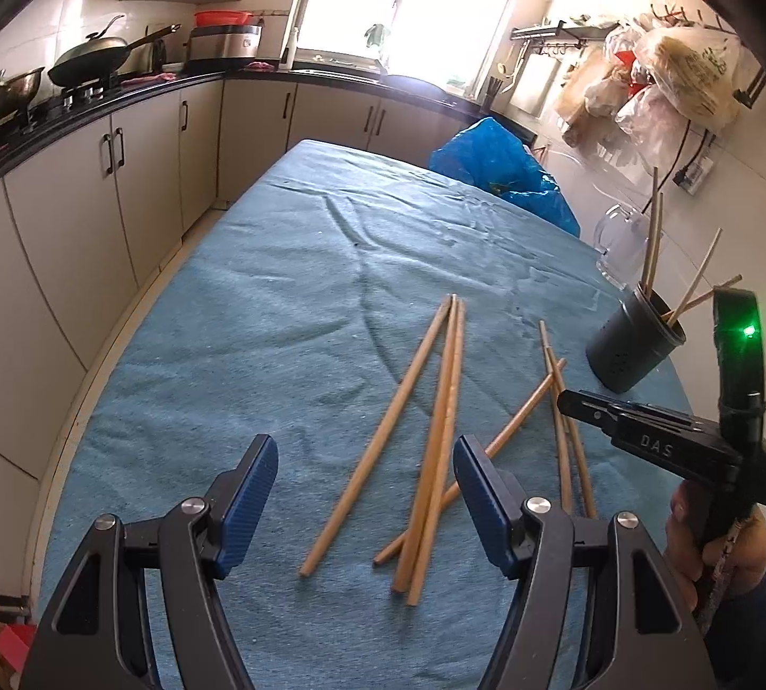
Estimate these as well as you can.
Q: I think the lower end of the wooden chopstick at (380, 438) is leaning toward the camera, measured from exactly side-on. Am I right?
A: yes
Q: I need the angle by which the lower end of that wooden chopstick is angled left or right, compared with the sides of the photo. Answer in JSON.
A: {"direction": "left", "degrees": 27}
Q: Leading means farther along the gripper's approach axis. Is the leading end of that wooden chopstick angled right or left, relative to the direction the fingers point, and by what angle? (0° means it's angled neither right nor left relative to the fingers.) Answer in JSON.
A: {"direction": "right", "degrees": 28}
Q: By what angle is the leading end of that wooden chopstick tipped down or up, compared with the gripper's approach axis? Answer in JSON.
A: {"direction": "up", "degrees": 29}
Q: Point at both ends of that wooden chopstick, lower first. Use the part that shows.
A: (304, 576) and (449, 295)
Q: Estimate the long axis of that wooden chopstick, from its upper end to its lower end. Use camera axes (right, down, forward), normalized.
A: x=-0.38, y=0.61, z=-0.69
